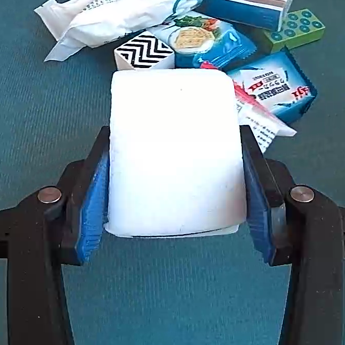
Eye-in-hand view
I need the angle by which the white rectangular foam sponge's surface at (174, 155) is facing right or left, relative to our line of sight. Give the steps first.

Normal (right, down, forward): x=0.00, y=-0.14, z=-0.99
Result: 0°.

